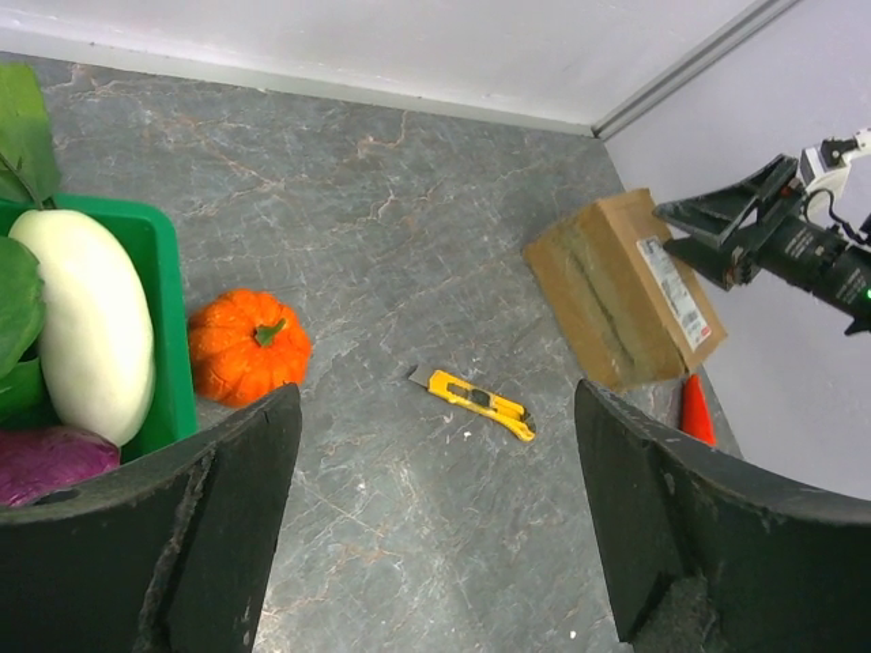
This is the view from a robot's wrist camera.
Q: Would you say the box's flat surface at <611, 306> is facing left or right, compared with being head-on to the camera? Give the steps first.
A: Normal (right, down, forward): (-0.68, 0.30, -0.67)
Result: Left
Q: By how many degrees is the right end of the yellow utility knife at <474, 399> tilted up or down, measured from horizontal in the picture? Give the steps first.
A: Ends: right <538, 427>; left <412, 371>
Result: Down by 24°
